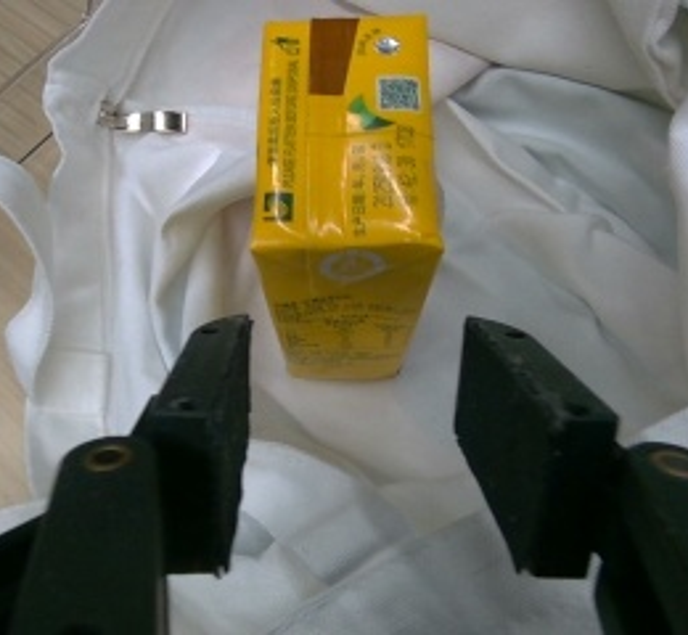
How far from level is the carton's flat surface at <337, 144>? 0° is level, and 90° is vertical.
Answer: 2°
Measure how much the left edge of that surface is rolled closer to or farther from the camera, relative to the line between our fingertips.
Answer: farther by 4°
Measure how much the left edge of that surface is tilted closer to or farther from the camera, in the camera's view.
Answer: 0°
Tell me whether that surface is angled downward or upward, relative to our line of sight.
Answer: up
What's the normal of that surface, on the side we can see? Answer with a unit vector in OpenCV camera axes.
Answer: (0.01, -0.33, -0.94)
